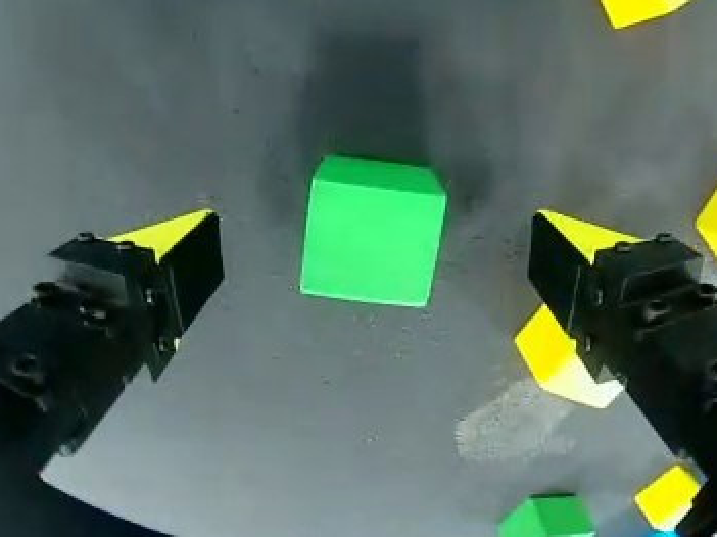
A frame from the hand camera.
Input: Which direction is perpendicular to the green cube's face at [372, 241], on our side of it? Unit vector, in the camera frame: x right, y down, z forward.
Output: x=-0.06, y=0.44, z=-0.90
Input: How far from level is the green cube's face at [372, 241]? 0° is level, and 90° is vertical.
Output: 3°.
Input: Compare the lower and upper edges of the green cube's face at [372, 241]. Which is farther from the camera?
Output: The lower edge.
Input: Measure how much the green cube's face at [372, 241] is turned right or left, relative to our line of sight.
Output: 2° left.
